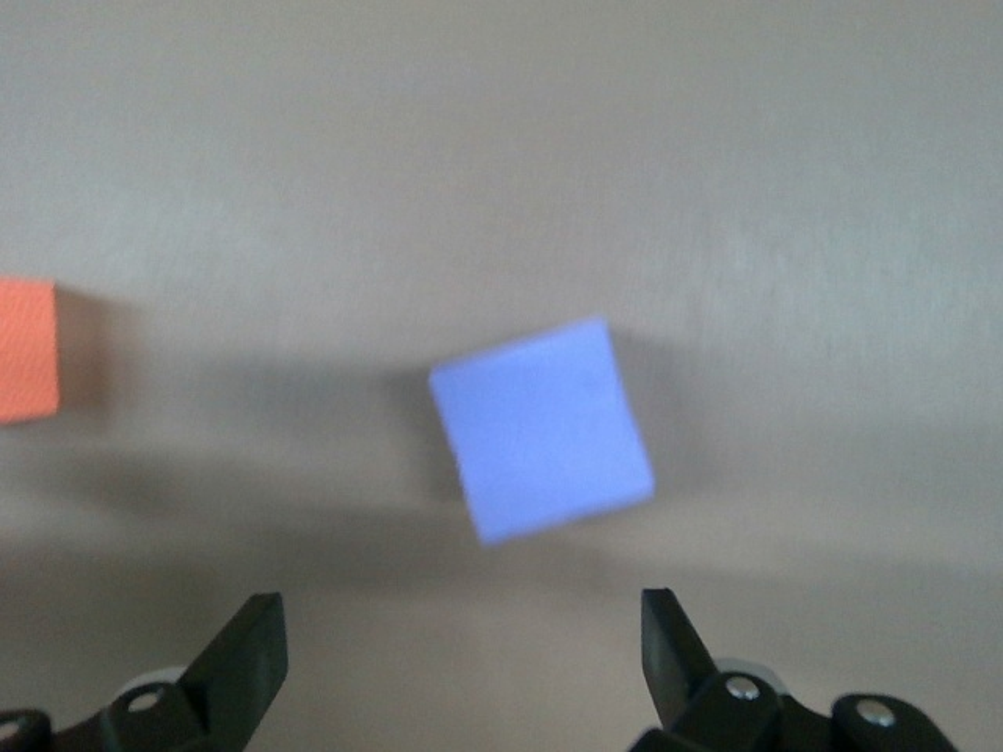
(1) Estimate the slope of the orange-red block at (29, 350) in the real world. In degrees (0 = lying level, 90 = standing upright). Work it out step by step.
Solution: Ends: upper (29, 279); lower (28, 421)
Axis, lower to upper (right, down, forward): (-0.01, -1.00, 0.02)
Up: (-0.11, 0.05, -0.99)
Result: 4 deg
